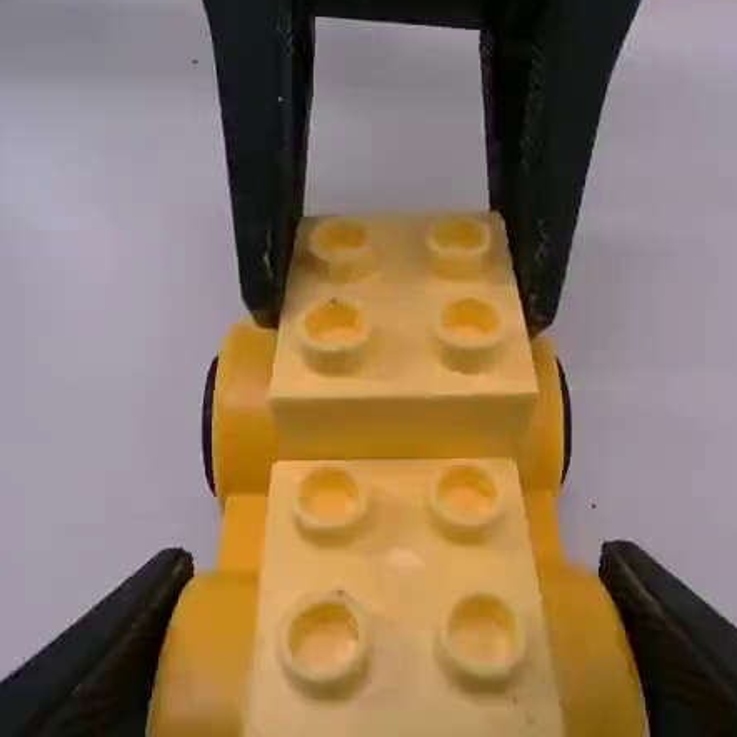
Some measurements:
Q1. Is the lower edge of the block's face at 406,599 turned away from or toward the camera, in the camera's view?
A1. Toward the camera

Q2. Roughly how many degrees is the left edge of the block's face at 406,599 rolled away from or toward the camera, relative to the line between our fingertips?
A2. 0 degrees

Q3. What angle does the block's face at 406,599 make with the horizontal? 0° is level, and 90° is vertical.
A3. 2 degrees

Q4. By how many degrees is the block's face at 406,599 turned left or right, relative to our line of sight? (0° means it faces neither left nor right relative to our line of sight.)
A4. 1 degree left

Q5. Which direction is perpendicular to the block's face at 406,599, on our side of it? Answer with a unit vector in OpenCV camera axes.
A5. (-0.06, -0.67, -0.74)

